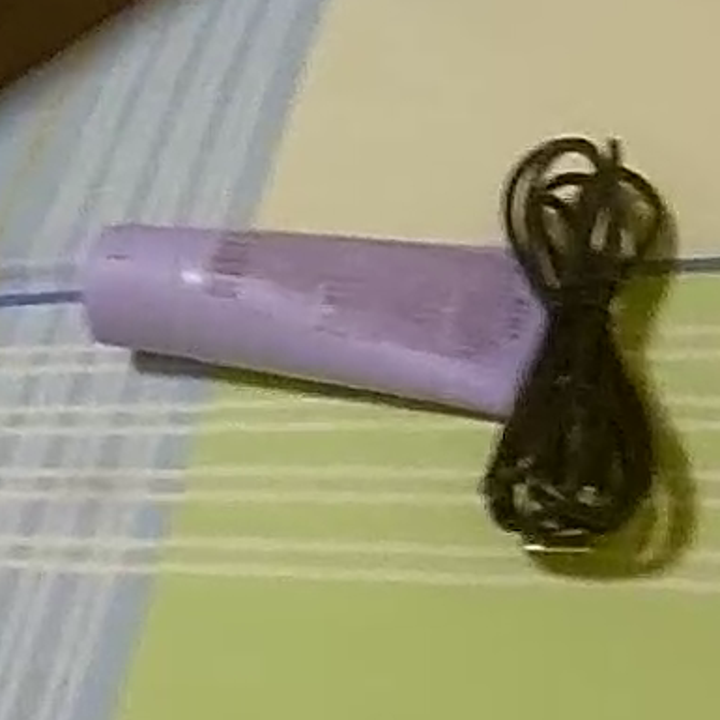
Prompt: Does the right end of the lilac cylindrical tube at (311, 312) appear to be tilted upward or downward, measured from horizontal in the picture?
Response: Downward

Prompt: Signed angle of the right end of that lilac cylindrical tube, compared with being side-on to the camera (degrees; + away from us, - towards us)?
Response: -15

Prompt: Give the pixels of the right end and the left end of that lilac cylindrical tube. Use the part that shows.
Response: (540, 350) and (82, 278)

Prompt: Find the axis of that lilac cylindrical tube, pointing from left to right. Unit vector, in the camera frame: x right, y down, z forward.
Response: x=0.96, y=0.16, z=-0.21

